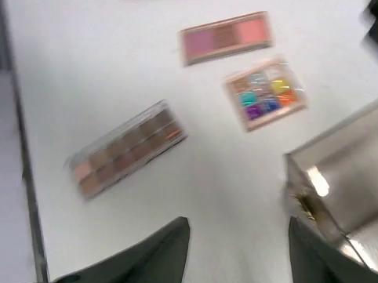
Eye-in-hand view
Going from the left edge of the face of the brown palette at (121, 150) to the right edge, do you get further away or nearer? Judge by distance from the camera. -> nearer
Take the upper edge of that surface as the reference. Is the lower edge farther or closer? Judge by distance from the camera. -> closer
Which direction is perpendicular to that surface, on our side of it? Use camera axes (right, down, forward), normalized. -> [-0.30, -0.45, -0.84]
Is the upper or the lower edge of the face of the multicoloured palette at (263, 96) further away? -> the upper edge
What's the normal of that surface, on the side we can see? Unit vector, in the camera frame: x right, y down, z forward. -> [-0.29, -0.47, -0.83]
